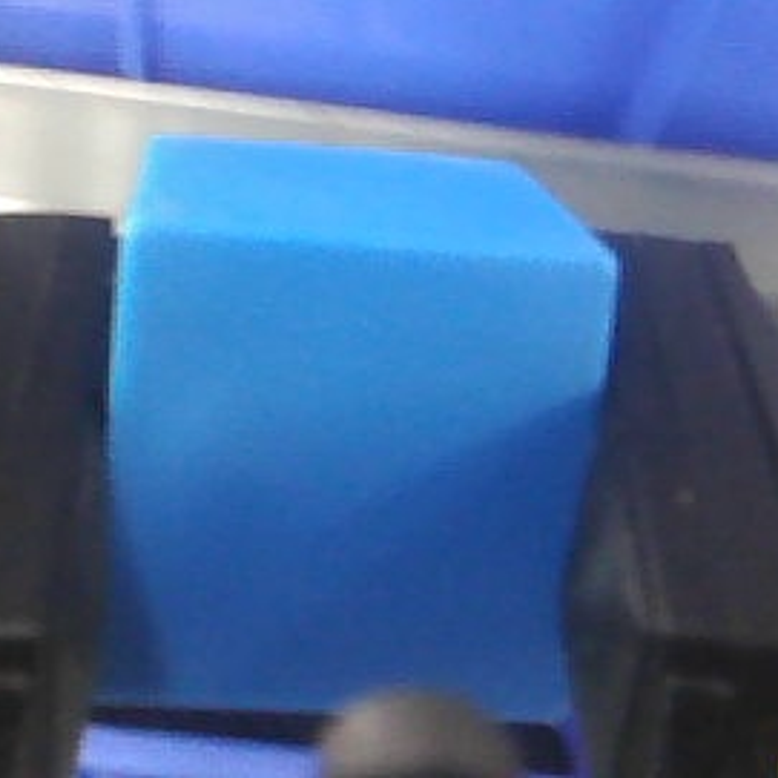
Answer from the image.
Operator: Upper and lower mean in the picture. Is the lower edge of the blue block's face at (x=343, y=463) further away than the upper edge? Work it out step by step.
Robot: Normal (right, down, forward): (0.13, 0.54, -0.83)
Result: Yes.
